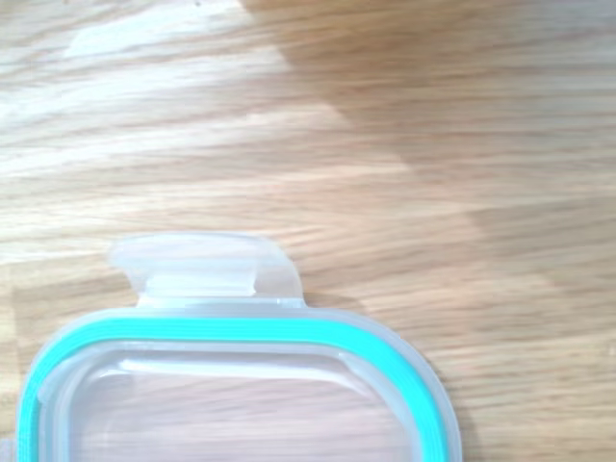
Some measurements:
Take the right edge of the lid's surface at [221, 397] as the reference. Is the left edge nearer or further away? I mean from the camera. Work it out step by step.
Normal (right, down, forward): (-0.24, -0.01, -0.97)
Result: Further away
